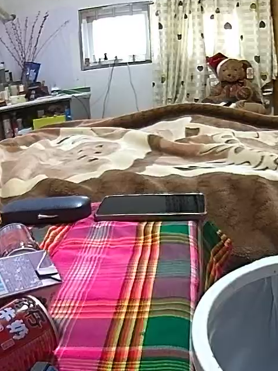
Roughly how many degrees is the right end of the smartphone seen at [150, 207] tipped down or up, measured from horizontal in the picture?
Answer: 1 deg up
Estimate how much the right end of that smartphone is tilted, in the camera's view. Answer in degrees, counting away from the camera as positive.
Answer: -8
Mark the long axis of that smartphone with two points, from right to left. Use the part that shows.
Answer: [205, 206] and [94, 209]
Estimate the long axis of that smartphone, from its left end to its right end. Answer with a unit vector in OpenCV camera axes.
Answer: [0.99, -0.03, -0.17]
